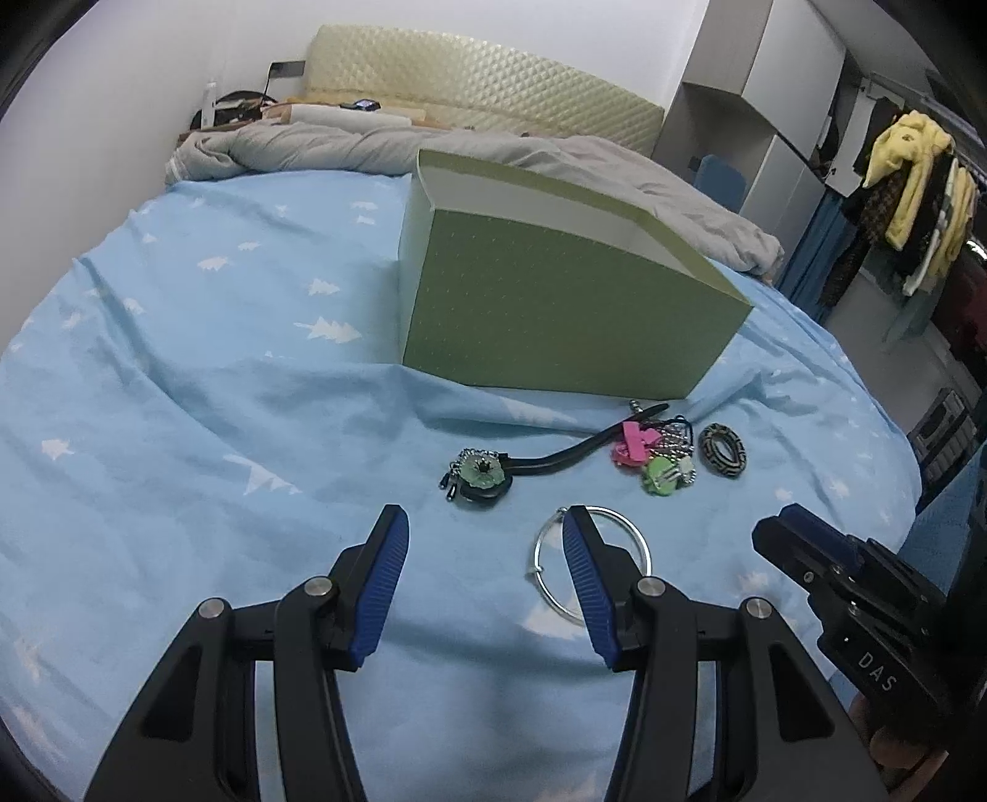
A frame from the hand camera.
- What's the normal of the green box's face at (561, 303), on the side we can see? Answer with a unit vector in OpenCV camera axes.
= [0.21, 0.70, -0.68]
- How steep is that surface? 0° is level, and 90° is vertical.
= 88 degrees
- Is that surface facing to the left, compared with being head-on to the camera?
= no
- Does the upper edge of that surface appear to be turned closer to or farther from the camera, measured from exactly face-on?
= closer to the camera
